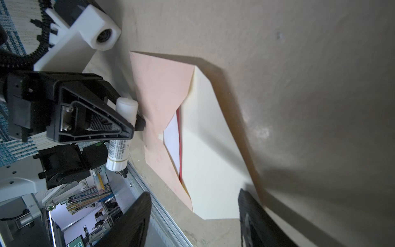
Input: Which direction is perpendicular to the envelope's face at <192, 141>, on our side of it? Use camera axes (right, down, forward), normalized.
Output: [-0.68, 0.35, -0.65]
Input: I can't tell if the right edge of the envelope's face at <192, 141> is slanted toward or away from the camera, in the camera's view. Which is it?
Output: Toward
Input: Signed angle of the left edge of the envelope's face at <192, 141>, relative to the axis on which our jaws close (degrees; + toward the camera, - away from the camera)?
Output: -44
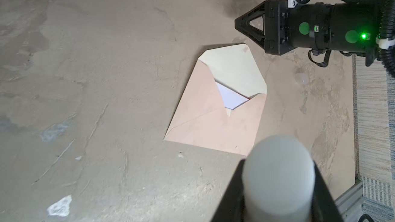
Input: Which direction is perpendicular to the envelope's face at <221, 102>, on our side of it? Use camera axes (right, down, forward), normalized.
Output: [0.44, 0.08, -0.89]
